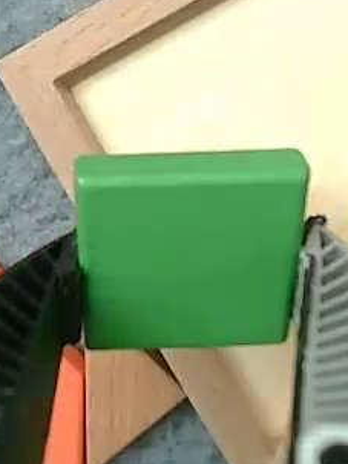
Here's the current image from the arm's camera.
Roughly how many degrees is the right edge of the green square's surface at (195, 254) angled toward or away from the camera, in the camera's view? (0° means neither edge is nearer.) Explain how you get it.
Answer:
Normal (right, down, forward): x=0.03, y=0.52, z=-0.85
Result: 4 degrees away
